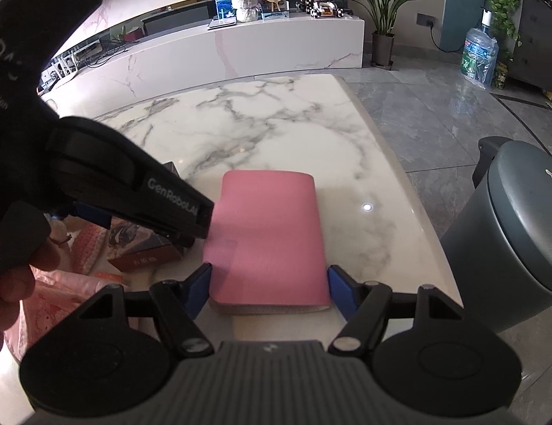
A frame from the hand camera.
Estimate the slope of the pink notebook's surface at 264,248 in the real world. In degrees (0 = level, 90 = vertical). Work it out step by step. Normal (right, down, forward): (0.00, -0.58, -0.81)
Up: (-0.07, -0.60, -0.80)
Result: 4°
